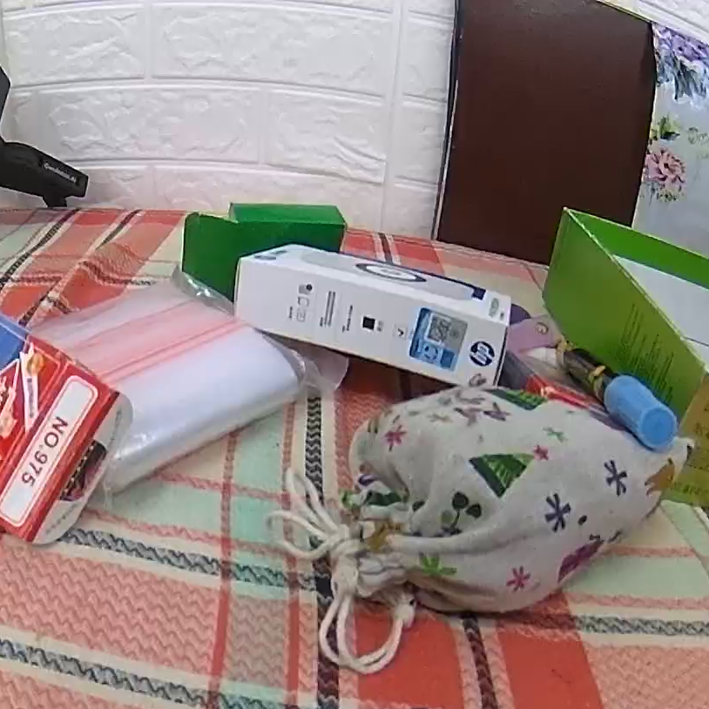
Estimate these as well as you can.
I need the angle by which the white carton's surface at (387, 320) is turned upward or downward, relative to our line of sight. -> Downward by 6 degrees.
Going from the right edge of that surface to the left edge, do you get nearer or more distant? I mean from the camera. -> More distant.
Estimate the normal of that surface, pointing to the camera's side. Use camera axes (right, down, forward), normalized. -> [-0.24, 0.16, -0.96]
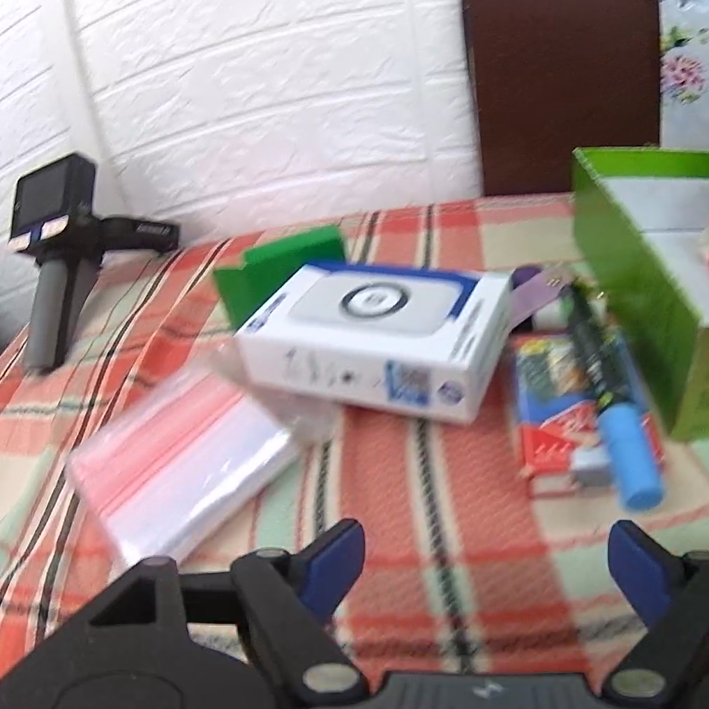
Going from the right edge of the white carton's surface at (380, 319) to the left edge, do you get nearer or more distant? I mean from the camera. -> More distant.
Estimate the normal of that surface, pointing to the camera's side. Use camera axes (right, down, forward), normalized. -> [-0.17, -0.78, -0.60]
